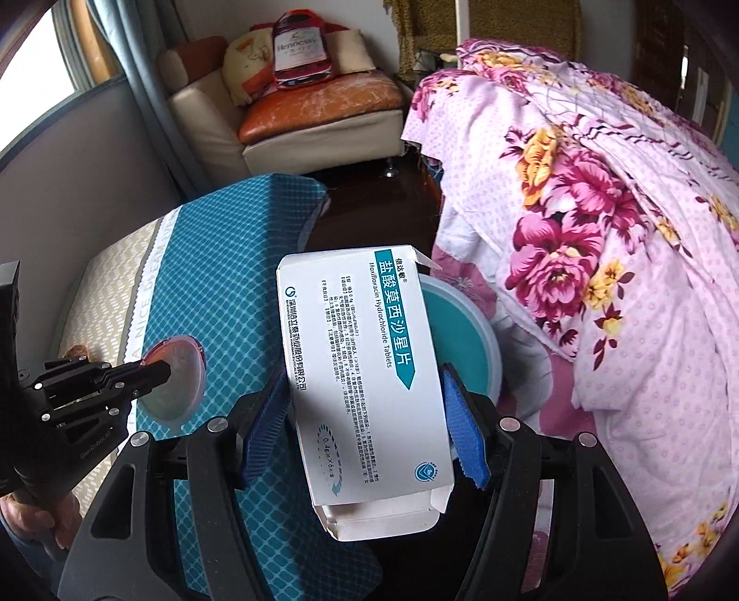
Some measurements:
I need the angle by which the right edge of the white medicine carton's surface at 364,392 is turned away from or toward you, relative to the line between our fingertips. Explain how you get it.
Normal (right, down, forward): x=0.01, y=-0.27, z=-0.96
Line between the fingertips: x=1.00, y=0.00, z=0.02
Result: 0 deg
